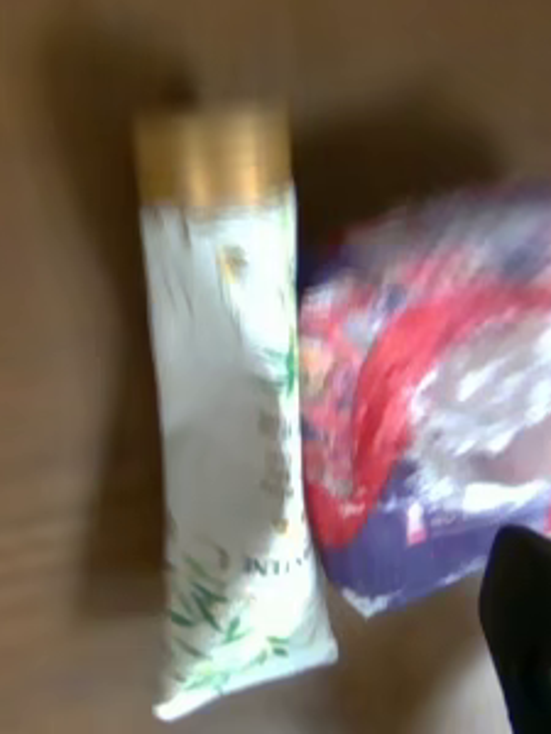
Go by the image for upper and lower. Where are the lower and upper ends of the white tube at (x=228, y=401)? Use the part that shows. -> (x=253, y=719) and (x=203, y=113)
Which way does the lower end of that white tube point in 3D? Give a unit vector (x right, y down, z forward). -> (0.05, 0.91, 0.42)
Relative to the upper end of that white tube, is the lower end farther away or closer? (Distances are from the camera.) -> Farther away.
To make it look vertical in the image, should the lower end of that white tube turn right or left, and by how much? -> Turn it left by 5 deg.
